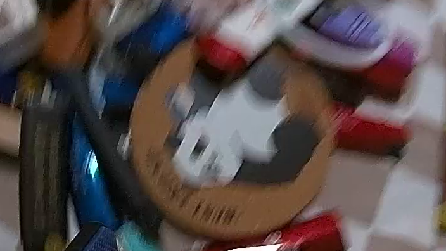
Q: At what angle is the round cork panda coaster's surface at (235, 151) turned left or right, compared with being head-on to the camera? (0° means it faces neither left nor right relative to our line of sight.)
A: Right by 9 degrees.
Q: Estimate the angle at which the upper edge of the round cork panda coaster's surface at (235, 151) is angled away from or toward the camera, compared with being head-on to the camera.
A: Away from the camera by 11 degrees.
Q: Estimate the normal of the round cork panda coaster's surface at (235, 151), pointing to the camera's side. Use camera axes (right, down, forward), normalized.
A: (0.12, -0.26, -0.96)
